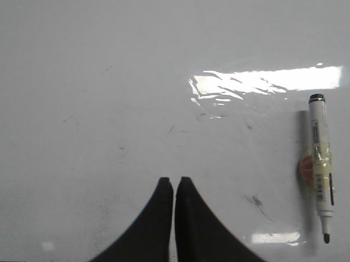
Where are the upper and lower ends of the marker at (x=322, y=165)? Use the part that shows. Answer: (x=316, y=94) and (x=327, y=243)
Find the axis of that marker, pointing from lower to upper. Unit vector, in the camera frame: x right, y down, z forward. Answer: x=0.12, y=-0.94, z=0.32
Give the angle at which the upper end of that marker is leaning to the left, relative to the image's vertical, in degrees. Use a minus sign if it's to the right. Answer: 4
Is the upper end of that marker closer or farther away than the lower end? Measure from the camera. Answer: Farther away
